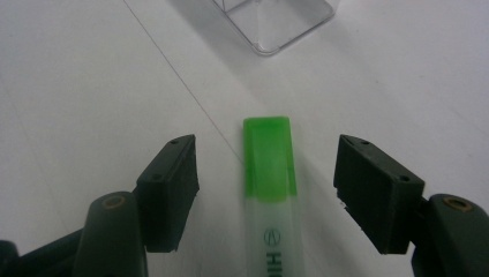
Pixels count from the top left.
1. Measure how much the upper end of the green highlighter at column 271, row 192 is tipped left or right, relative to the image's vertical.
Left by 5°
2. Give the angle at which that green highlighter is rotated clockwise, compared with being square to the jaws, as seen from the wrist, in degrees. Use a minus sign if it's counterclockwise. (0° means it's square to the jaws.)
-4
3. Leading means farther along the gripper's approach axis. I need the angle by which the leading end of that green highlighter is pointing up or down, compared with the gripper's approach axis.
Up by 53°
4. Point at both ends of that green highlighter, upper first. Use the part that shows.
column 264, row 117 and column 278, row 276
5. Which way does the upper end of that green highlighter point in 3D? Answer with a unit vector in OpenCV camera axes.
x=-0.06, y=-0.95, z=0.32
